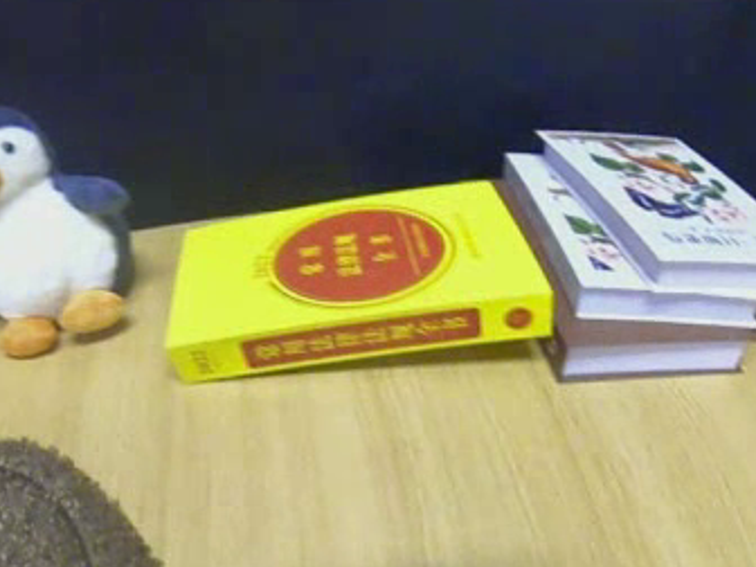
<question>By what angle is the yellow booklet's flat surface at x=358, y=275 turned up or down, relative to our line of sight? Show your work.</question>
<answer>Normal (right, down, forward): [-0.15, -0.80, -0.58]
Result: up by 55°</answer>
